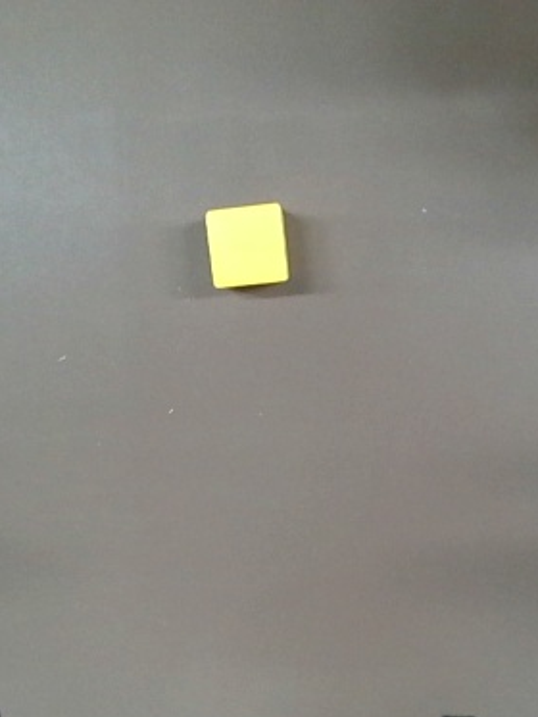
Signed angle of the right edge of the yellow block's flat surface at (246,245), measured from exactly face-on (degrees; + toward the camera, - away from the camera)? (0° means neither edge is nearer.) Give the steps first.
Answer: Normal (right, down, forward): (-0.02, -0.01, -1.00)
Result: 3
